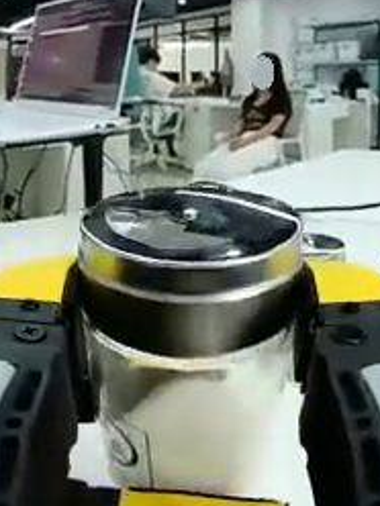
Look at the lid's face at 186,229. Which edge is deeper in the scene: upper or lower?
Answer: The upper edge
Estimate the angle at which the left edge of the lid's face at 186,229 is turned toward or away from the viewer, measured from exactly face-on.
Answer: 4° toward the viewer
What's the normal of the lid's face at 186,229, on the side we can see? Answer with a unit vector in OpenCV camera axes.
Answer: (0.03, -0.86, -0.51)
